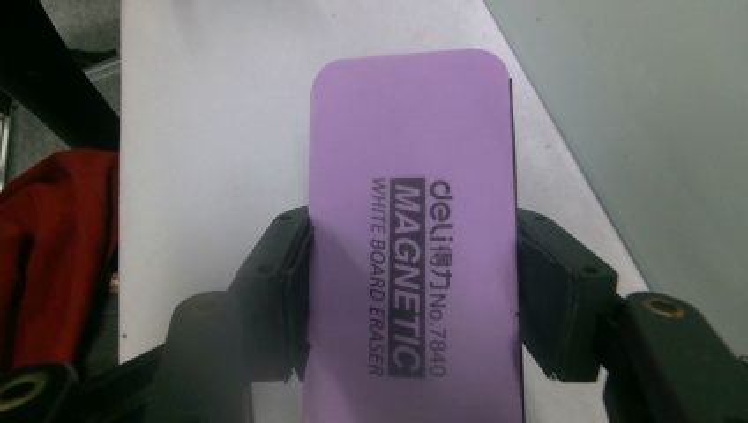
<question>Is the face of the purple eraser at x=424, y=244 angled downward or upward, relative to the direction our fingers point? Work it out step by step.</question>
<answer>Normal (right, down, forward): (-0.15, -0.15, -0.98)
Fingers: (-0.01, -0.31, 0.95)
Result: up</answer>
